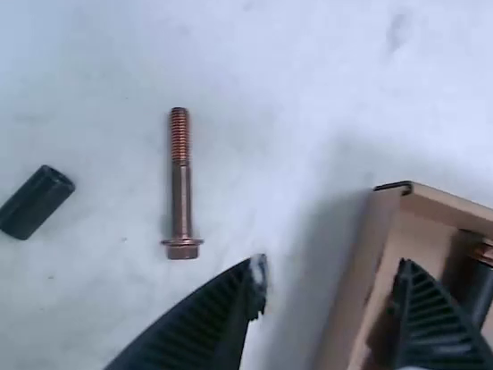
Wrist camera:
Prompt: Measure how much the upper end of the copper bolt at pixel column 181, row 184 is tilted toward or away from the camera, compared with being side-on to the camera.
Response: 7° away

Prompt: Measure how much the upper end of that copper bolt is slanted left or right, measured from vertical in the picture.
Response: 1° left

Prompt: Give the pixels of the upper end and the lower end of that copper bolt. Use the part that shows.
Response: column 179, row 107 and column 182, row 259

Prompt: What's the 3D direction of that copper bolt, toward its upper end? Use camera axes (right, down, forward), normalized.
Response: (-0.03, -0.99, 0.12)

